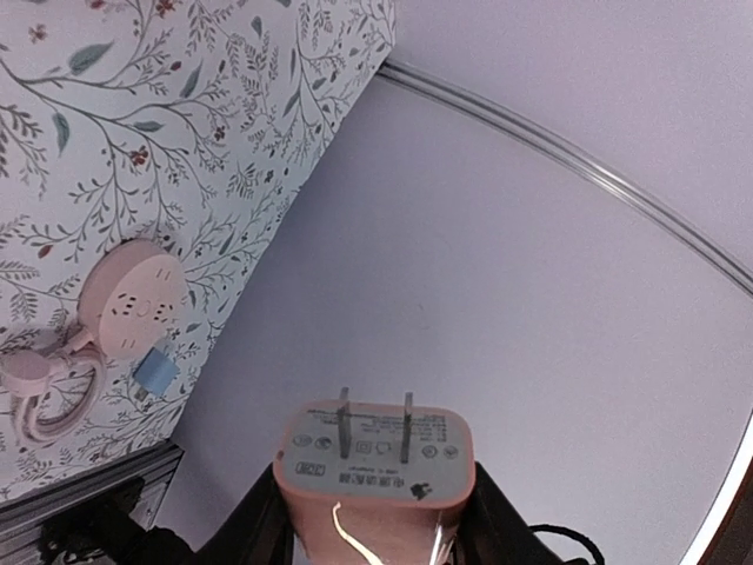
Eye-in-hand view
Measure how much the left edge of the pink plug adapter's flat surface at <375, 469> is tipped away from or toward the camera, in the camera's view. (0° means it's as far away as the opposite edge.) Toward the camera by 4°
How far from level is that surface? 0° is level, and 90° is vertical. 78°
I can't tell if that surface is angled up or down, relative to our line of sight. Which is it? Up
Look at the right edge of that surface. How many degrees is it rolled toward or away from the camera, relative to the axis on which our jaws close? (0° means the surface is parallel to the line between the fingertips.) Away from the camera by 4°
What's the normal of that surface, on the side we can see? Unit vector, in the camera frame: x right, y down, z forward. (0.07, -0.74, -0.66)
